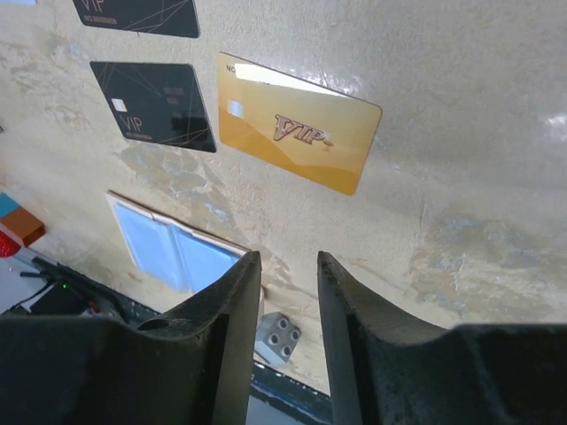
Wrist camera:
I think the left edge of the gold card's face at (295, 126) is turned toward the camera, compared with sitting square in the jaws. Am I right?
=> No.
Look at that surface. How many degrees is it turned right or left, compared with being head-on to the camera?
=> Left by 29 deg.
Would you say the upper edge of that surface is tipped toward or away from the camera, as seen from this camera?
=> Toward the camera.
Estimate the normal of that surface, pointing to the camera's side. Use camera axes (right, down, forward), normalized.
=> x=-0.46, y=0.61, z=-0.64
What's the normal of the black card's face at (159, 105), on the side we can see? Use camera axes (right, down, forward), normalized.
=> x=-0.46, y=0.61, z=-0.64
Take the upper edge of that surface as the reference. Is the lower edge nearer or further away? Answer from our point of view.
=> Further away.
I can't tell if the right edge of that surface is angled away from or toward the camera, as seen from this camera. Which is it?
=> Toward the camera.
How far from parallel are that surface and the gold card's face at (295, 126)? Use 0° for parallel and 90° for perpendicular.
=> 0 deg.
